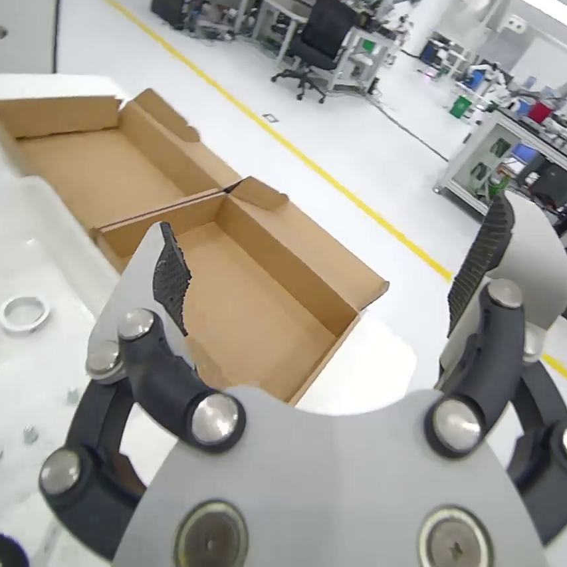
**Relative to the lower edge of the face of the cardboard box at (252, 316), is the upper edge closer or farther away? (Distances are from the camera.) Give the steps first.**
Normal (right, down, forward): (0.34, -0.60, -0.72)
Result: Farther away

